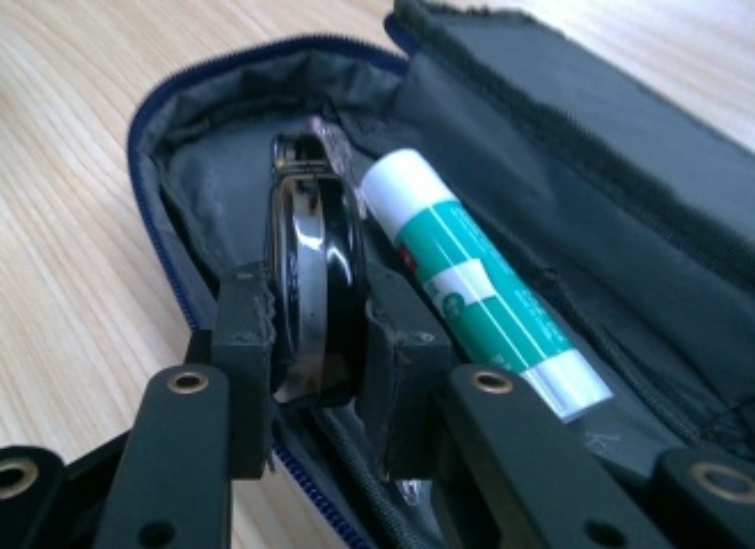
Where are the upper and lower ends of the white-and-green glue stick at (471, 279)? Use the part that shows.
(378, 161) and (578, 416)
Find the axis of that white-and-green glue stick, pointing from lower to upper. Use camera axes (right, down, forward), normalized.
[-0.49, -0.76, 0.42]
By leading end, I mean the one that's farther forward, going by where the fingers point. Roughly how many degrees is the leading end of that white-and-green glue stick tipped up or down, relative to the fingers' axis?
38° up
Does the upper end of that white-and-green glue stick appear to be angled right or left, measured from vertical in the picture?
left
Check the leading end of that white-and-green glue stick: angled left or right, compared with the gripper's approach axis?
left
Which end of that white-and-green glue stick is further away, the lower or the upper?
the upper end
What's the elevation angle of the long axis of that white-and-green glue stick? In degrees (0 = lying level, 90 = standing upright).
0°
